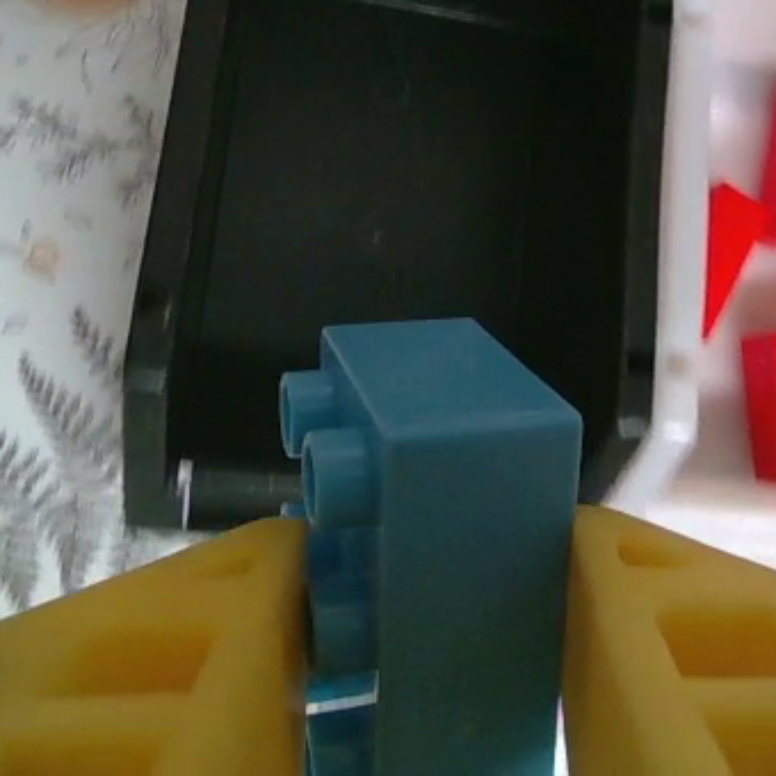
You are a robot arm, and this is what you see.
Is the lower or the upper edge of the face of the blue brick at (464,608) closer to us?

Upper

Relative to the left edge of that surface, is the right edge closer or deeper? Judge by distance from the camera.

Deeper

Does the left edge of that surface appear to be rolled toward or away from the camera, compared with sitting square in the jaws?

Toward

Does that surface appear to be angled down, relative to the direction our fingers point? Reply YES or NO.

NO

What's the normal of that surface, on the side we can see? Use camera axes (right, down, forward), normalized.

x=0.21, y=0.34, z=-0.92

